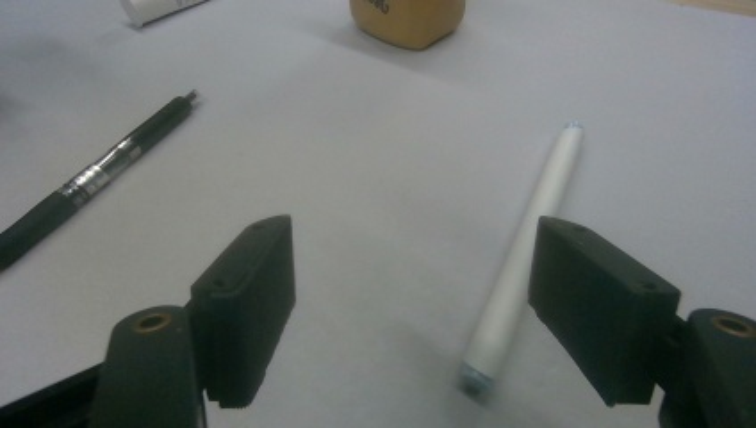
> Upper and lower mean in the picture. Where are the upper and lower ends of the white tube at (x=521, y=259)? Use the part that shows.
(x=573, y=121) and (x=470, y=394)
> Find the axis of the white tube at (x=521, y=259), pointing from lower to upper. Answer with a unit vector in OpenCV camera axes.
(0.48, -0.68, 0.55)
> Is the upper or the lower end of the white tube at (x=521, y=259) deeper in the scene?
upper
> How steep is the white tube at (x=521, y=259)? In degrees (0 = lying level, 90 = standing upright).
0 deg
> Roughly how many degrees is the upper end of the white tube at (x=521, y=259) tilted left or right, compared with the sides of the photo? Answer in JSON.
{"direction": "right", "degrees": 21}
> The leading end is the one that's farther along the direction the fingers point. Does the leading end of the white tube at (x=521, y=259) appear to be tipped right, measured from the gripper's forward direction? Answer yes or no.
yes
